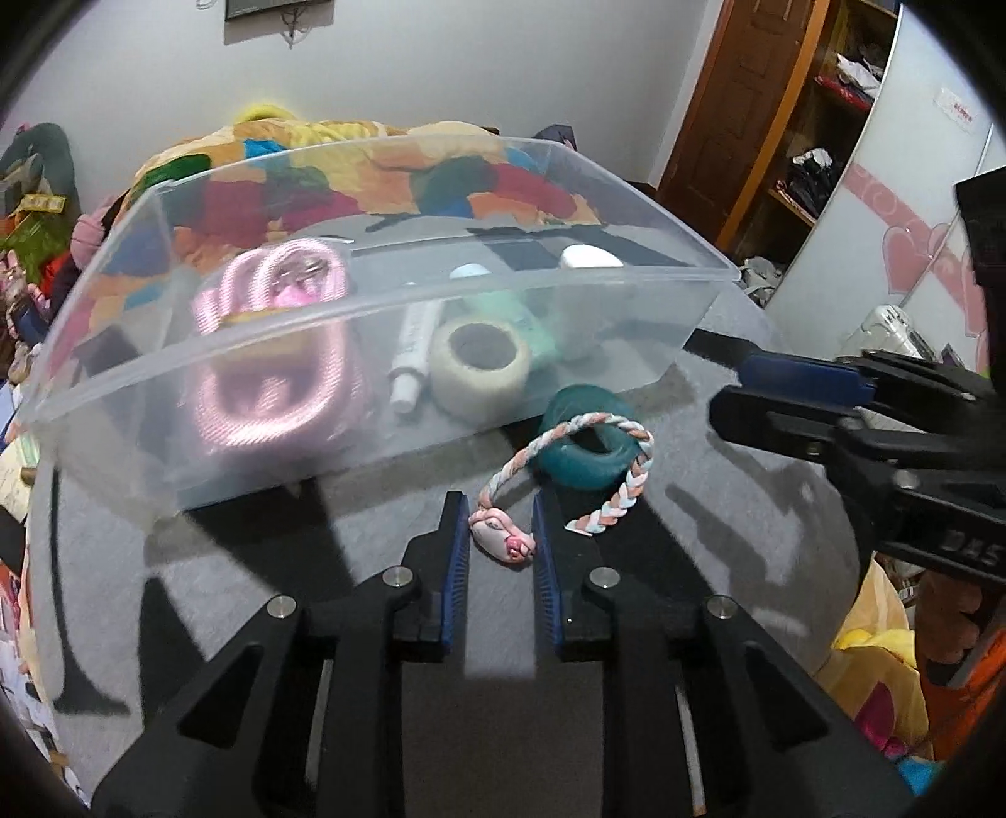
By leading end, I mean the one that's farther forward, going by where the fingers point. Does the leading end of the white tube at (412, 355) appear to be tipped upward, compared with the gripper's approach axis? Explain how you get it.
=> Ends: lower (400, 414); upper (425, 297)
Axis, upper to lower (right, down, forward): (-0.32, 0.59, 0.74)
Fingers: (-0.01, -0.27, 0.96)
Result: No.
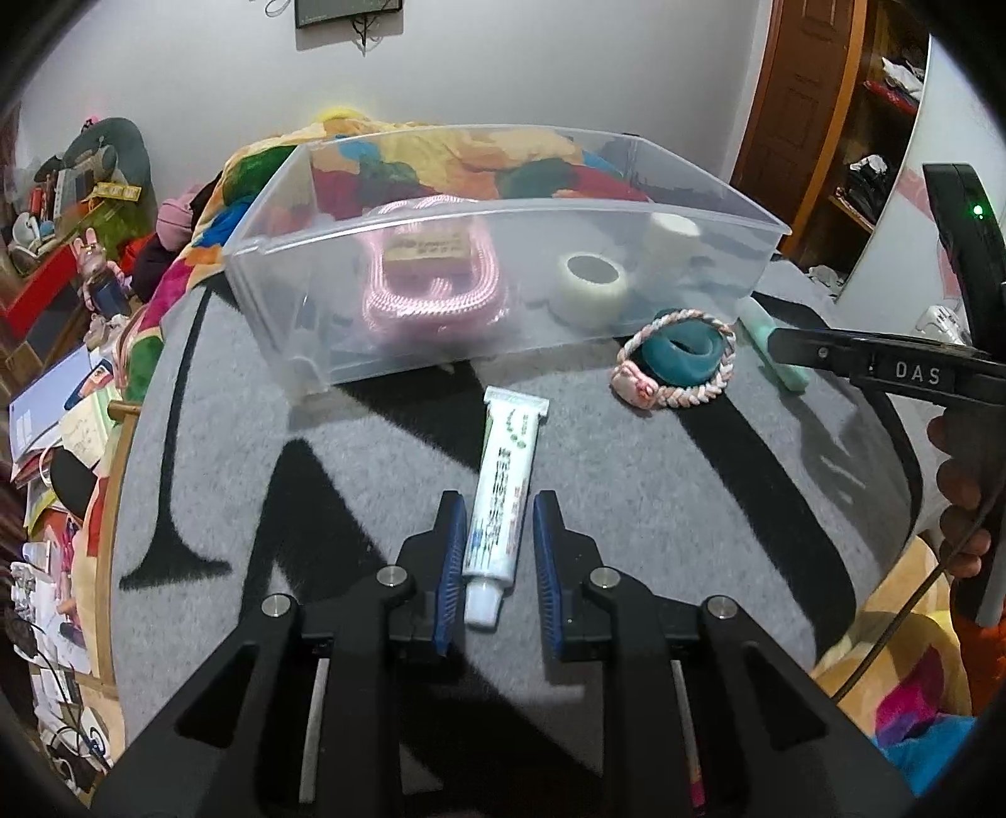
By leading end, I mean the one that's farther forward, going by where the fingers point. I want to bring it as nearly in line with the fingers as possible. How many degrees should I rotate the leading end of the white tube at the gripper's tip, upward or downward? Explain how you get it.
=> Ends: upper (516, 390); lower (480, 630)
Axis, lower to upper (right, down, forward): (0.14, -0.83, 0.55)
Fingers: (-0.01, -0.27, 0.96)
Result: Turn it 41 degrees down.
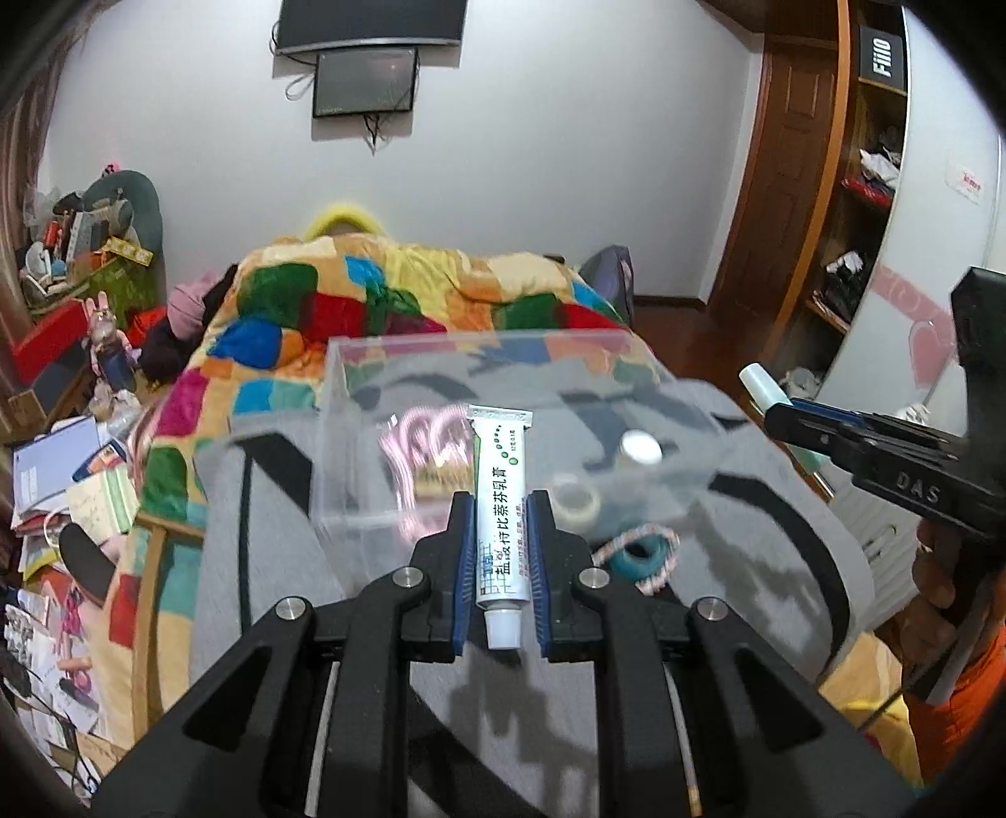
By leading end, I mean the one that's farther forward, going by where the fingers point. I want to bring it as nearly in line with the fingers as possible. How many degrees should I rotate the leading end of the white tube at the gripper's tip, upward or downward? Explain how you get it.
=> Ends: upper (499, 405); lower (505, 649)
Axis, lower to upper (right, down, forward): (-0.03, -0.81, 0.58)
Fingers: (-0.01, -0.27, 0.96)
Result: Turn it 39 degrees down.
